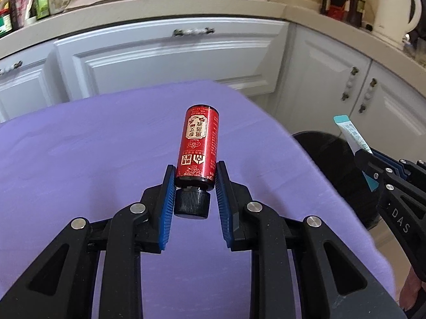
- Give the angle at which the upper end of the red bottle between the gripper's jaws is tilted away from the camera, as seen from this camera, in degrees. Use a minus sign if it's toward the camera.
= 17
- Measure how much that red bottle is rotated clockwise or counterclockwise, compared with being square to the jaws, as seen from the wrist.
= 7° clockwise
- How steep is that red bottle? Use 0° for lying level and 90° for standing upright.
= 24°
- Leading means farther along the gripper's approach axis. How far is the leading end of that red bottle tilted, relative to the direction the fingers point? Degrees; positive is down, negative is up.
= -47
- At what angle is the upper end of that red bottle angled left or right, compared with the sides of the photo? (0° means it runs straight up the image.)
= 5° right
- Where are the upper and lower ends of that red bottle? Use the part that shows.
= (x=201, y=104) and (x=191, y=218)
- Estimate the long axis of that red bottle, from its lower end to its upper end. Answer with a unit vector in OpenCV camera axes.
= x=0.05, y=-0.96, z=0.28
